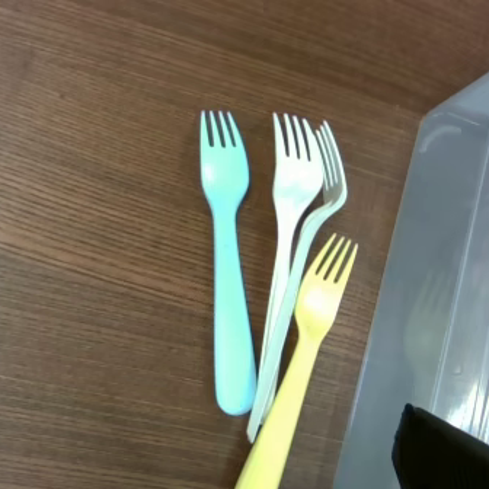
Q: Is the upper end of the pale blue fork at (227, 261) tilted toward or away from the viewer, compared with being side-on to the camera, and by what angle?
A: 3 degrees away
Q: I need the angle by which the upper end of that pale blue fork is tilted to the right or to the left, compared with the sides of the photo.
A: 2 degrees left
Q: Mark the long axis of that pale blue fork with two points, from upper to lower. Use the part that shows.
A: (221, 109) and (234, 414)
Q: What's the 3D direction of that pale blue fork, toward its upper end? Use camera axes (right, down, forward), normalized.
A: x=-0.05, y=-1.00, z=0.08
